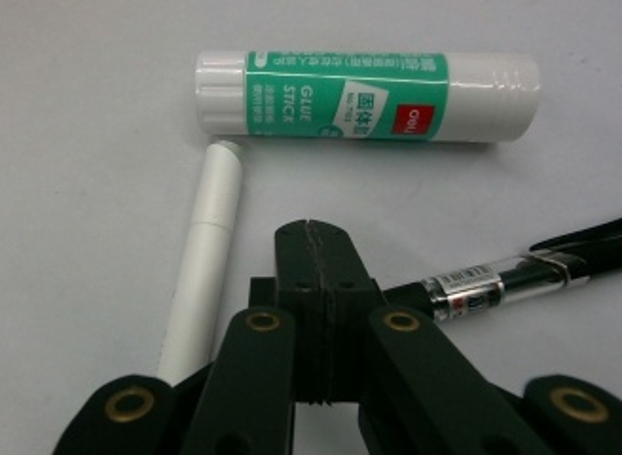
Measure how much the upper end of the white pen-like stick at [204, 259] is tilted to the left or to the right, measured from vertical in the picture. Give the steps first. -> Ends: upper [229, 142]; lower [177, 384]
Result: 12° right
